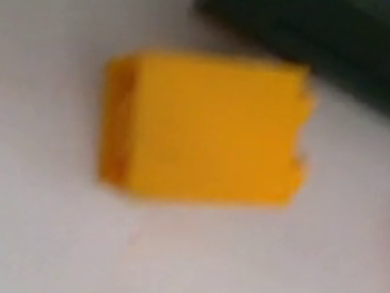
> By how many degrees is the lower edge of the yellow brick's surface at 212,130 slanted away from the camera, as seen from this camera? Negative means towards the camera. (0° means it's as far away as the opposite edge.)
4
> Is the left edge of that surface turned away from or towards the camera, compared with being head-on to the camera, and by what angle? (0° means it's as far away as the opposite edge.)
towards by 21°
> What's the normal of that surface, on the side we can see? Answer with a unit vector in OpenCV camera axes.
[0.34, 0.08, -0.94]
